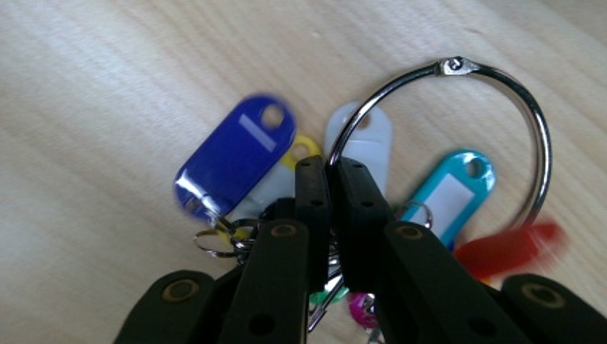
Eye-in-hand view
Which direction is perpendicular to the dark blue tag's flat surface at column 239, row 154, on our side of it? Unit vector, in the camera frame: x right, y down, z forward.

x=0.10, y=0.30, z=-0.95

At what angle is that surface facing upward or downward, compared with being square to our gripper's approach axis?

0°.

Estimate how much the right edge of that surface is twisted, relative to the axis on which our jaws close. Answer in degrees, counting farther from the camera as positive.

6

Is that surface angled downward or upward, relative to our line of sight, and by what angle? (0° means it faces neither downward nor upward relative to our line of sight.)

14° down.

